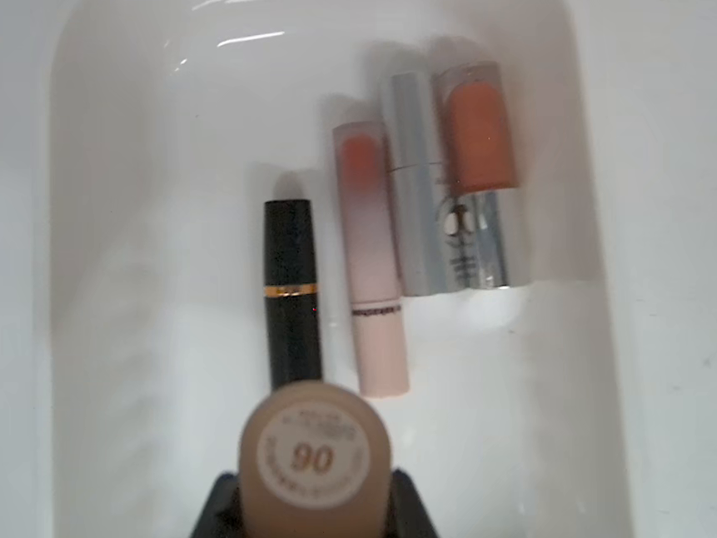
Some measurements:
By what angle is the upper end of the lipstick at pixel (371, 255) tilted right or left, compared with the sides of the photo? Left by 6°
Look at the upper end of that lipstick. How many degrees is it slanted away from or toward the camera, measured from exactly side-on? Away by 2°
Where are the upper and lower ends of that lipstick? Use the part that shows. (357, 122) and (385, 397)
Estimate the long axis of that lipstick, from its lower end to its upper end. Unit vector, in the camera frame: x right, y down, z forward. (-0.10, -0.99, 0.01)
